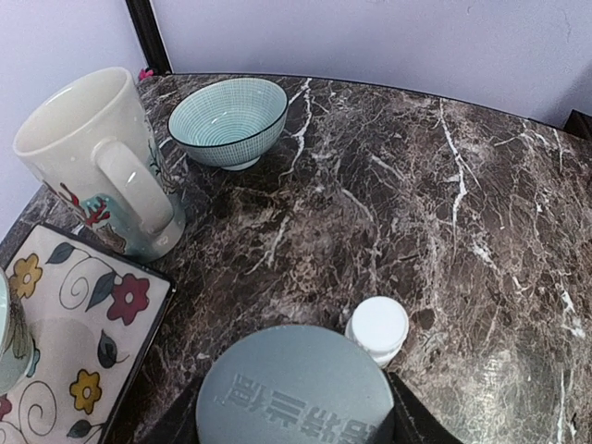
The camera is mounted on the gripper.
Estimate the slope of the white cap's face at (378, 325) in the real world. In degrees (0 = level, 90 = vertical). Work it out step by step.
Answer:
Normal (right, down, forward): (-0.09, -0.55, -0.83)
Up: (-0.08, -0.59, -0.80)
Result: 3 degrees.
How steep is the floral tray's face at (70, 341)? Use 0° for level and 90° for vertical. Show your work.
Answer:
Normal (right, down, forward): (-0.10, -0.57, -0.81)
Up: (-0.08, -0.59, -0.80)
Result: 1 degree.
